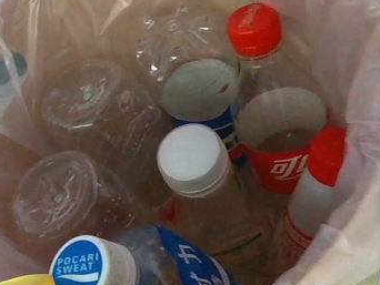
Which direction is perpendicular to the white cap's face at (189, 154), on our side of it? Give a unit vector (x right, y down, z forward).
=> (-0.24, -0.49, -0.84)
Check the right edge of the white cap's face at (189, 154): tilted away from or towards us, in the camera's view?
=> towards
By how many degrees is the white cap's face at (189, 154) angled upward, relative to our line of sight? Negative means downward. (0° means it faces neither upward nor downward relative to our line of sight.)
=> 29
